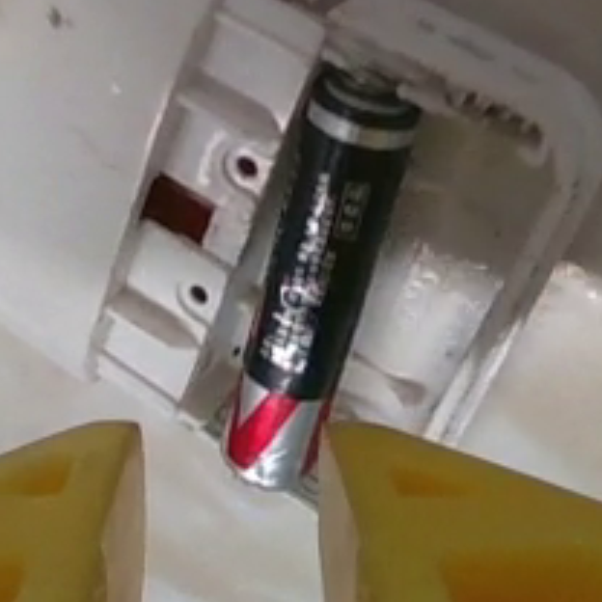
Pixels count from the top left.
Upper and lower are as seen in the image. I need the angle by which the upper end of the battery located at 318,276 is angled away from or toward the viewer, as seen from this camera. Toward by 33°
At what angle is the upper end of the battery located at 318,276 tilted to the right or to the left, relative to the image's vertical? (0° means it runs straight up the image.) Right by 17°
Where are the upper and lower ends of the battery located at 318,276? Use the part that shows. 377,78 and 255,484
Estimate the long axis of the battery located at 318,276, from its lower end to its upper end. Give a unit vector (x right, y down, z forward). [0.25, -0.80, -0.55]
